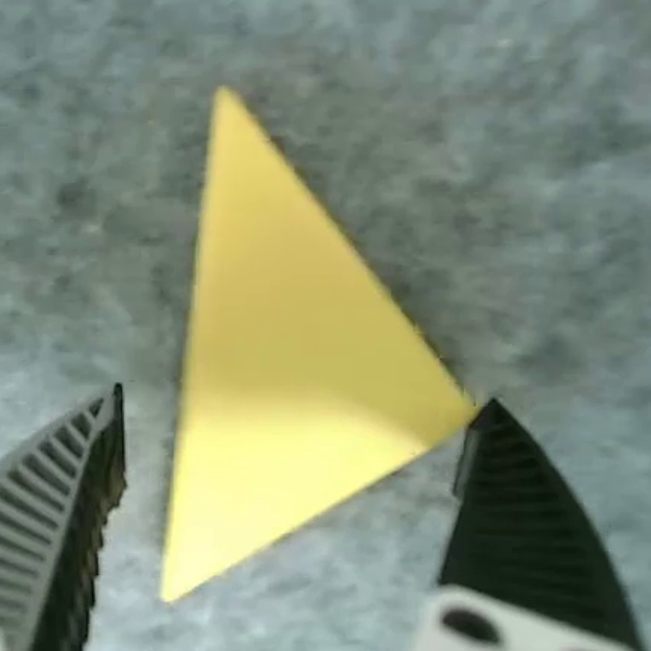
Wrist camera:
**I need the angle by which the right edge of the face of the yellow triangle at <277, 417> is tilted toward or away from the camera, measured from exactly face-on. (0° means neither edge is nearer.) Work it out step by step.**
Normal (right, down, forward): x=0.10, y=0.32, z=-0.94
Result: Away by 2 deg.

